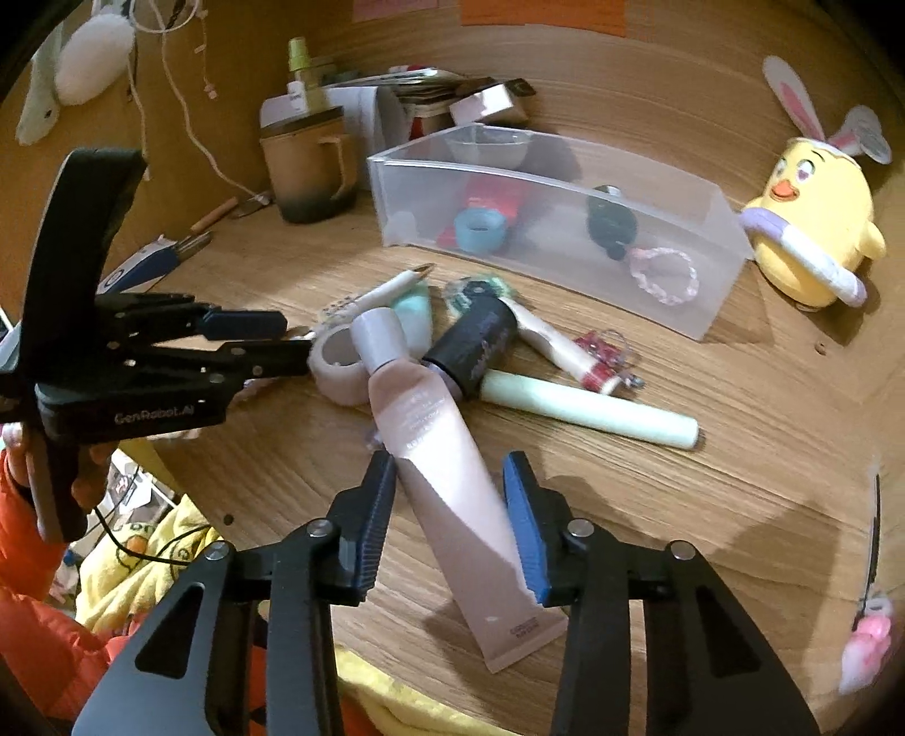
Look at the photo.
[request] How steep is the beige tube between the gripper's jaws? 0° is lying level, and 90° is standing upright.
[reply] 15°.
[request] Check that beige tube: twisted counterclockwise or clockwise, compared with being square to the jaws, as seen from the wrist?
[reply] CCW.
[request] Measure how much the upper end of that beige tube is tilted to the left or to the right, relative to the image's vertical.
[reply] Left by 24°.
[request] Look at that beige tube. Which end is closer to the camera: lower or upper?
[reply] Lower.
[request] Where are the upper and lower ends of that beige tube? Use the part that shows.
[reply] (371, 310) and (527, 658)
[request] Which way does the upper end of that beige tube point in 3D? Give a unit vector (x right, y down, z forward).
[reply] [-0.41, -0.82, 0.40]
